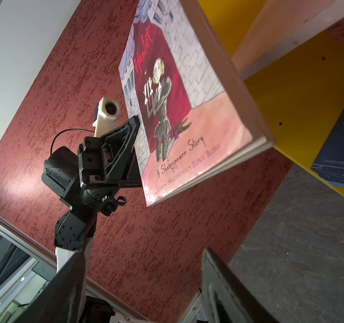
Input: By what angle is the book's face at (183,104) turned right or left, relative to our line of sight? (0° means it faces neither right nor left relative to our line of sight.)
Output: 53° left.
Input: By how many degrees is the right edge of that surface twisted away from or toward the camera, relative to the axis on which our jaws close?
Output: 65° toward the camera.
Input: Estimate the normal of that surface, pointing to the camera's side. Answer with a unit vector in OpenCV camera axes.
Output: x=-0.82, y=0.02, z=-0.57
